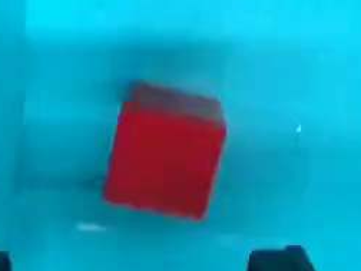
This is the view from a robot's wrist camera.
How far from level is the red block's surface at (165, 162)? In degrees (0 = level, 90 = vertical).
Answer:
1 degree
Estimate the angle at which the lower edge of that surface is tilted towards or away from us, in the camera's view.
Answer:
22 degrees away
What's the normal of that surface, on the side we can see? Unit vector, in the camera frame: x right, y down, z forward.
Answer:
[0.00, 0.33, -0.94]
